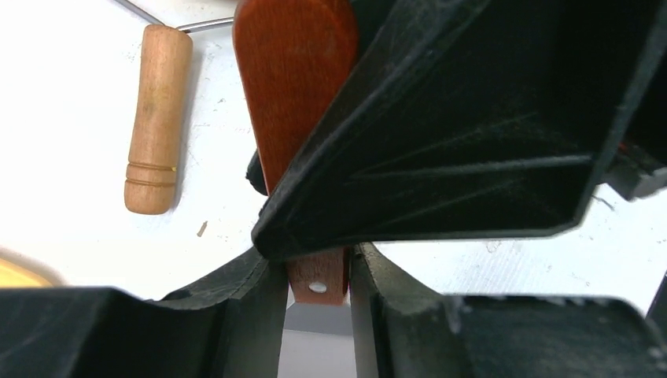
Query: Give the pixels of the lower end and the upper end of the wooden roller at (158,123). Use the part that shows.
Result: (150,214) and (168,27)
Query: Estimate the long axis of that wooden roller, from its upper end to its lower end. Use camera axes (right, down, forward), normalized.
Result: [-0.13, 0.99, 0.04]
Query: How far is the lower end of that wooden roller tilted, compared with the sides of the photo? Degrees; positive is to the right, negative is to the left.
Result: -6
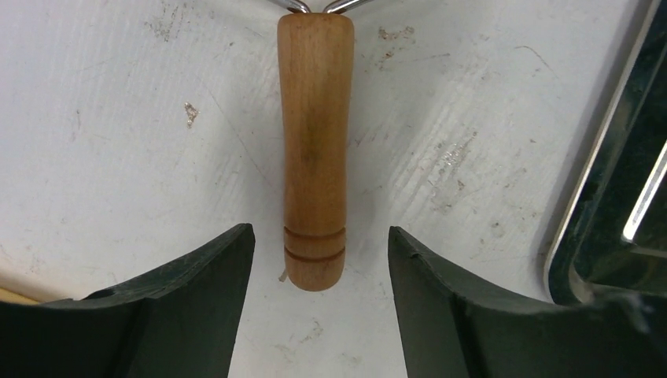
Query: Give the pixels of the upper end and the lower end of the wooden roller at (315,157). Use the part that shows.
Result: (317,13) and (313,290)
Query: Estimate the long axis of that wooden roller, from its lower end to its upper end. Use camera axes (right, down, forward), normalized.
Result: [0.03, -0.94, -0.34]
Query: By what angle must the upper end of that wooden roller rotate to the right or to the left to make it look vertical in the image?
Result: Turn it 1° left.
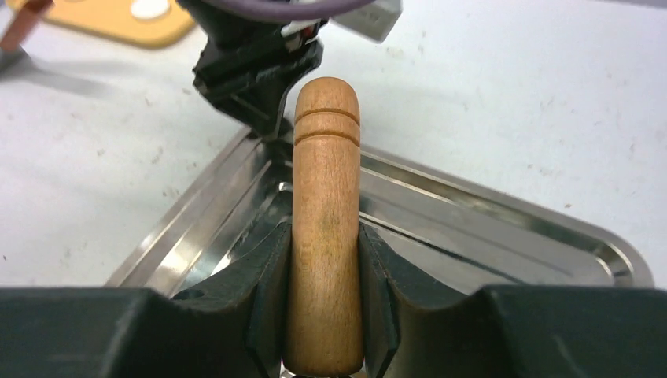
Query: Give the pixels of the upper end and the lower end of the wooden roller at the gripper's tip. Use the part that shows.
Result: (327,78) and (325,376)
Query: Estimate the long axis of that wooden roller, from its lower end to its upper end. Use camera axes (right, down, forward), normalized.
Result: [0.00, -0.94, 0.34]
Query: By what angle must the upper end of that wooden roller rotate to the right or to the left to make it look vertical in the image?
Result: 0°.
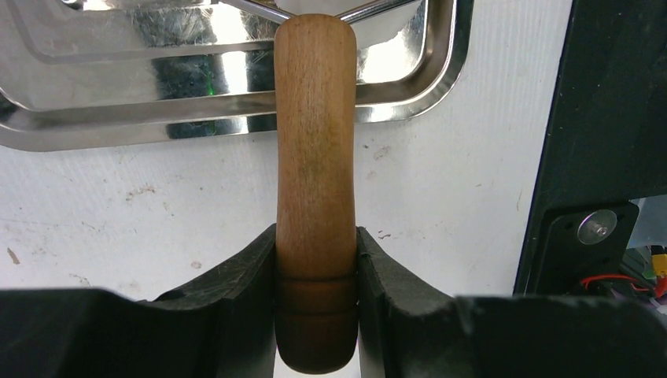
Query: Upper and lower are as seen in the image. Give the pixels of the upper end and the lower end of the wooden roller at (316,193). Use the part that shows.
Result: (312,14) and (320,373)
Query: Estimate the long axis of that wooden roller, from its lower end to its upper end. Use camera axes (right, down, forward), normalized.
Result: [-0.02, -1.00, 0.02]
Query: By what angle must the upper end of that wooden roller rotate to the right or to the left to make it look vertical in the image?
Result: Turn it 1° right.
